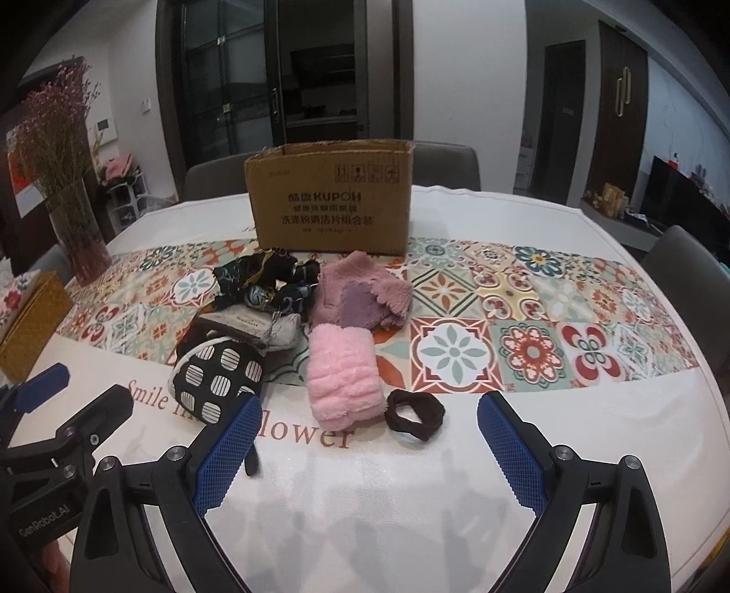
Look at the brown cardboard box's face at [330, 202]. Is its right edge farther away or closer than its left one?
Closer.
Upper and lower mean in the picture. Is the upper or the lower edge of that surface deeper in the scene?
Lower.
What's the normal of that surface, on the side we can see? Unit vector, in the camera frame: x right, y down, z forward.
[-0.16, 0.62, -0.77]
